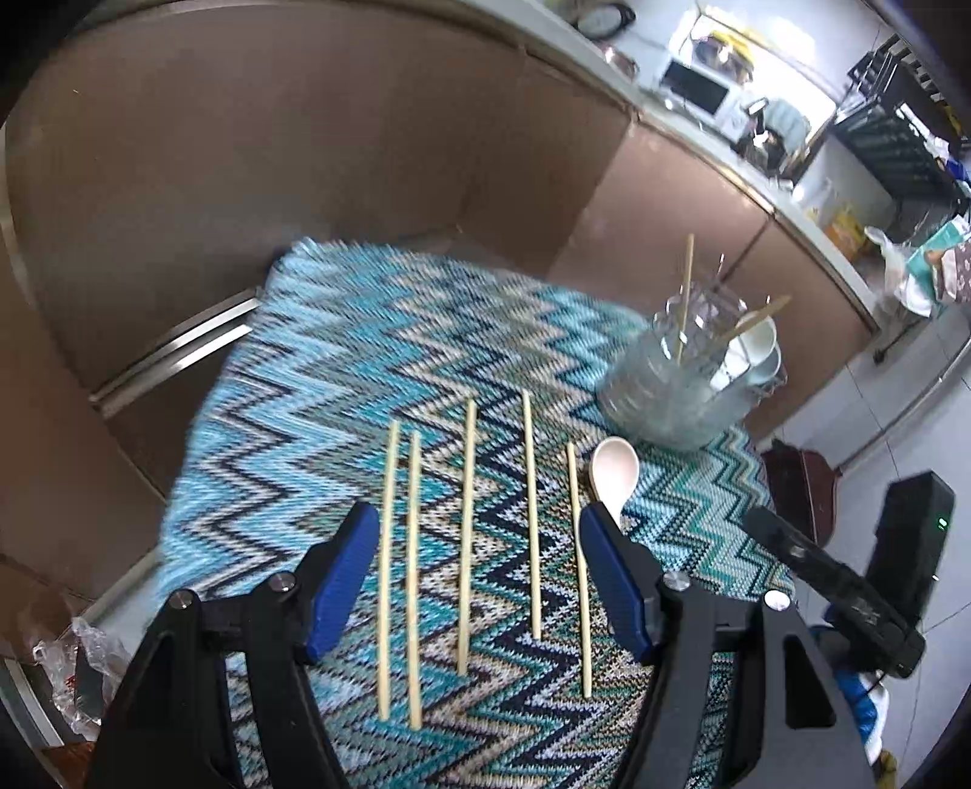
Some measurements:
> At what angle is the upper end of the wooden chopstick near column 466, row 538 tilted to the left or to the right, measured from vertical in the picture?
2 degrees right
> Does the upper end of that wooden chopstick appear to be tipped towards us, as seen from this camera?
no
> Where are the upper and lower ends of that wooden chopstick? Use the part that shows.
column 471, row 399 and column 462, row 675
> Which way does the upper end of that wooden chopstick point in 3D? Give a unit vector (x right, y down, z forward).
(0.01, -0.78, 0.62)
